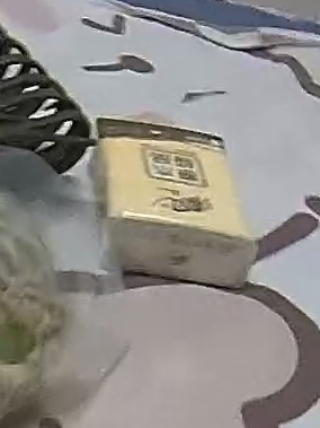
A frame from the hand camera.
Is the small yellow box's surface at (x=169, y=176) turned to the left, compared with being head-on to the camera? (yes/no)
No.
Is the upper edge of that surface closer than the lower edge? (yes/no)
No.
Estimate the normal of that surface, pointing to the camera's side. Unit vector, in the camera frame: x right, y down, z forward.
(0.22, -0.79, -0.57)
